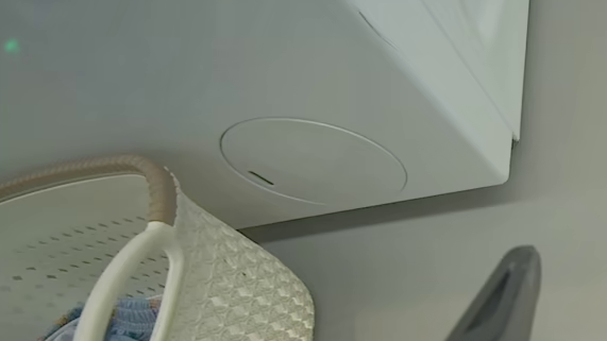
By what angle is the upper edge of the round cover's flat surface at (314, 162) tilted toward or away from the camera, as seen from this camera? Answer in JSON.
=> {"direction": "toward", "degrees": 58}
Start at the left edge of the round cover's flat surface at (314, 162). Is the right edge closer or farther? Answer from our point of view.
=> closer
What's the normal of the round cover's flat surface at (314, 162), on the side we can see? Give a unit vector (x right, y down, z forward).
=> [-0.19, 0.84, -0.50]
